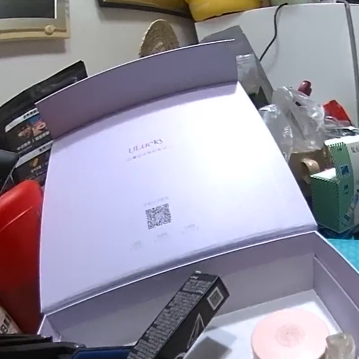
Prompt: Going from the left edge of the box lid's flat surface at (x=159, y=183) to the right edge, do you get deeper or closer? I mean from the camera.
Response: Closer.

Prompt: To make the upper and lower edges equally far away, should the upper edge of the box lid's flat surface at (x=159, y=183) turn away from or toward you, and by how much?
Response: Turn it toward me by 41 deg.

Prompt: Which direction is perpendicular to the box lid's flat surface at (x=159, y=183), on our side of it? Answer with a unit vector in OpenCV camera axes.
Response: x=-0.20, y=-0.65, z=-0.73

